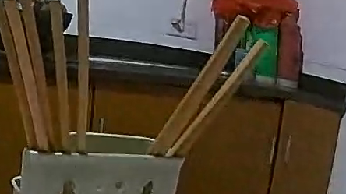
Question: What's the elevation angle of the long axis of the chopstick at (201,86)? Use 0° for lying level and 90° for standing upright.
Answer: 64°

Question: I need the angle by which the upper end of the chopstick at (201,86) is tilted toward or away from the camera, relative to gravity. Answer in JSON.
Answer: {"direction": "toward", "degrees": 6}

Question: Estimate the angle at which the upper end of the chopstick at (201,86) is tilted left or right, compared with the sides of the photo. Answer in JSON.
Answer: {"direction": "right", "degrees": 32}

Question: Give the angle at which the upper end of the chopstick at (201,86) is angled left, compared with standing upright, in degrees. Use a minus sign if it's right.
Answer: -26

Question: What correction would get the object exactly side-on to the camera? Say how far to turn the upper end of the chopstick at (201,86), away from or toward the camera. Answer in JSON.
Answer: {"turn": "away", "degrees": 8}

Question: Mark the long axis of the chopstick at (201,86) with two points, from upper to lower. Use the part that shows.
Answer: (244,16) and (156,155)

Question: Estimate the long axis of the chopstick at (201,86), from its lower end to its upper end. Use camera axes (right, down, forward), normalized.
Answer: (0.54, -0.82, -0.18)

